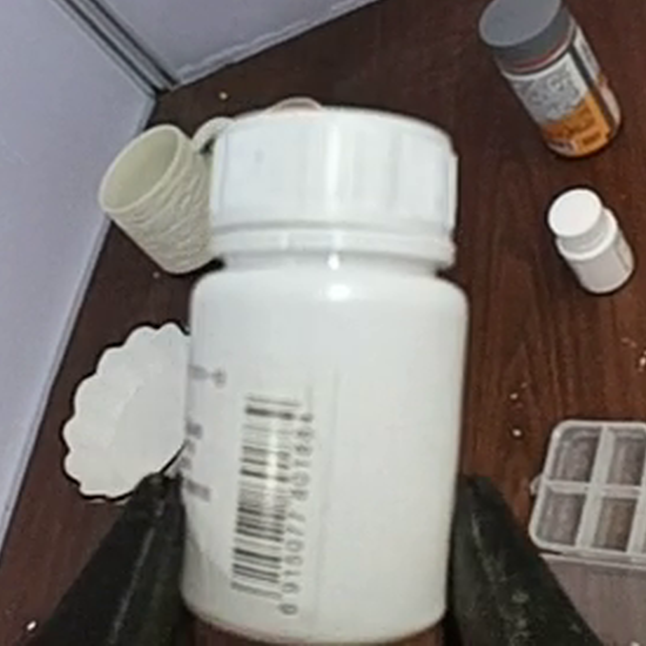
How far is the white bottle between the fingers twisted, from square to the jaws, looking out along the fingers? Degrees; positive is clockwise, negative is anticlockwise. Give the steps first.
Ends: upper <340, 110>; lower <309, 643>
Axis, lower to upper (right, down, forward): [0.06, -1.00, 0.05]
Fingers: [-0.01, -0.64, 0.77]
Result: 4
